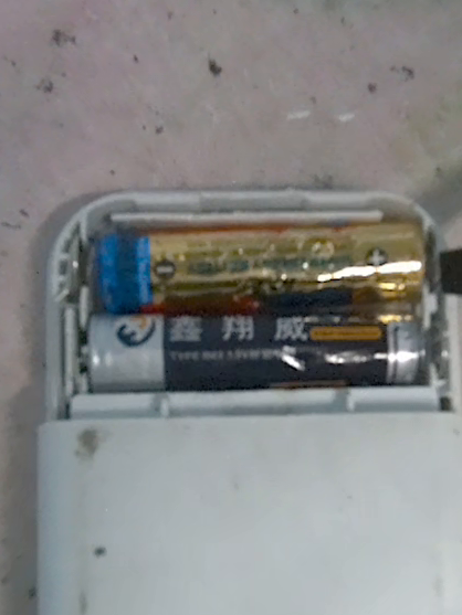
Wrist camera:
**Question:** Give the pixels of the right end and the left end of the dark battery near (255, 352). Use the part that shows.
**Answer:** (422, 351) and (87, 354)

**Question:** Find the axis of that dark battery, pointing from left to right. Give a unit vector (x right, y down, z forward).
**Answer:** [1.00, 0.00, 0.03]

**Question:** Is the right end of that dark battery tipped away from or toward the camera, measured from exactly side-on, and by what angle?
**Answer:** 4 deg away.

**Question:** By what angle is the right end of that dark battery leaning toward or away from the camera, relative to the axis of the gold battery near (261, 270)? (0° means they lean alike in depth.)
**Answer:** 1 deg away.

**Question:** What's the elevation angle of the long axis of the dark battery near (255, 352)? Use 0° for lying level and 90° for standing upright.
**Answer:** 0 deg.

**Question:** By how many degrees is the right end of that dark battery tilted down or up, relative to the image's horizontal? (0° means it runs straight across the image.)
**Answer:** 0 deg.

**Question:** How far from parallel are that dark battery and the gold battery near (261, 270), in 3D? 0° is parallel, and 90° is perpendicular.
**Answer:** 1 deg.

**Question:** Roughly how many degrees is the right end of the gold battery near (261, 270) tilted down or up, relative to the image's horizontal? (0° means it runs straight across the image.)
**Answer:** 0 deg.

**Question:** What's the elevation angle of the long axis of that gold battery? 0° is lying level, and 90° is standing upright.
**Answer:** 1 deg.

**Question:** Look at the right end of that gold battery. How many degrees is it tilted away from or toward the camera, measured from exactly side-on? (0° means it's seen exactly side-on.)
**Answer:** 4 deg away.

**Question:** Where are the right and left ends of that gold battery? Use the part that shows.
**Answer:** (427, 270) and (94, 272)

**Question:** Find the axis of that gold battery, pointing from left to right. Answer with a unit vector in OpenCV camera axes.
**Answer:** [1.00, -0.01, 0.02]

